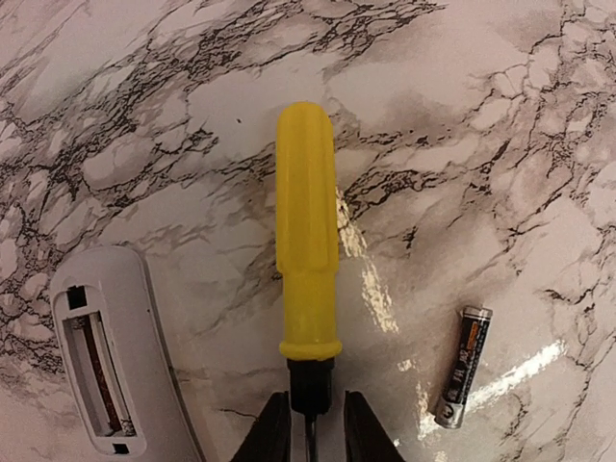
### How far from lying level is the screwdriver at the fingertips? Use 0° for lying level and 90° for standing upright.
1 degree

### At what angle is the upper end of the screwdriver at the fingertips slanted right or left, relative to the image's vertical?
2 degrees left

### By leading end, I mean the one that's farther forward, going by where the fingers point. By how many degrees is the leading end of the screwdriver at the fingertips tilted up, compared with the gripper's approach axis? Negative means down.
60

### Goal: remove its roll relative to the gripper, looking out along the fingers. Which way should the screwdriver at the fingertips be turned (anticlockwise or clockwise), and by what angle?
turn it 1 degree clockwise

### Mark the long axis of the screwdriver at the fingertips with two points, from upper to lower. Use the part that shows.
(303, 102) and (313, 461)

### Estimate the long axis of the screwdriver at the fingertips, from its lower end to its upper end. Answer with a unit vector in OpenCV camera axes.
[-0.03, -0.99, 0.13]

